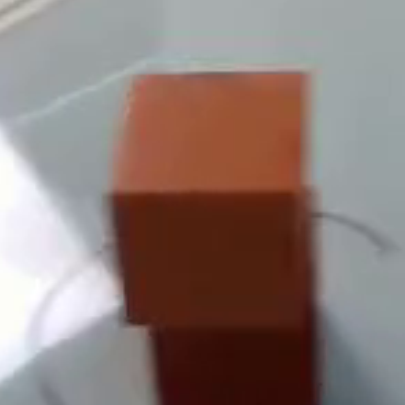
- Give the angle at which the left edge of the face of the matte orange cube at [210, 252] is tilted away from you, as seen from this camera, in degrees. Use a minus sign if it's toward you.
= 5
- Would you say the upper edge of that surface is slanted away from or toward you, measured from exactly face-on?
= Toward me.
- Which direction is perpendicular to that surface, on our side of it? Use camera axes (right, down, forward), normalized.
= [-0.07, 0.61, -0.79]
